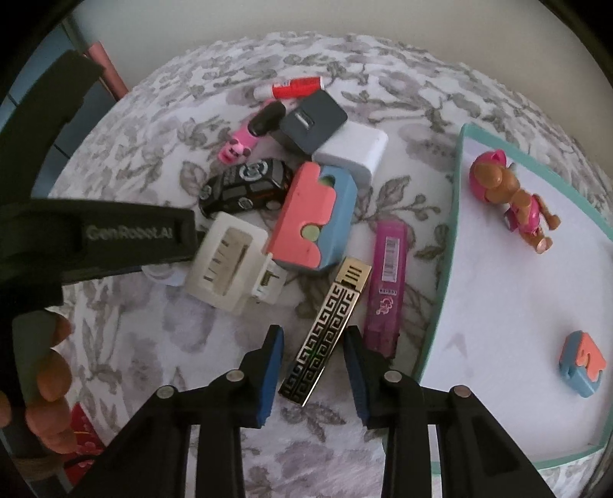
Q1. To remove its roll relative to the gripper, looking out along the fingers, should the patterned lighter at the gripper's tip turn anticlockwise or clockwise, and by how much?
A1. Turn it anticlockwise by 28 deg

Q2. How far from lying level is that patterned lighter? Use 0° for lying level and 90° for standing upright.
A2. 6 deg

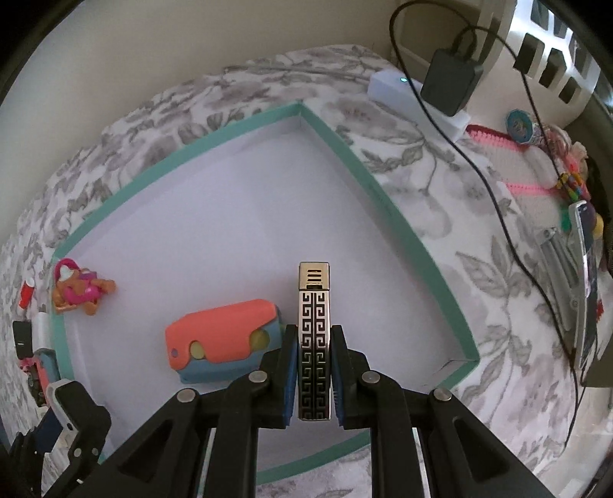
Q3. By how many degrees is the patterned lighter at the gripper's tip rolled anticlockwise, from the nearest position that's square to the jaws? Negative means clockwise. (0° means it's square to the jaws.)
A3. -1

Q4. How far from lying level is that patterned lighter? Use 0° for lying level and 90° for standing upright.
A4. 3 deg

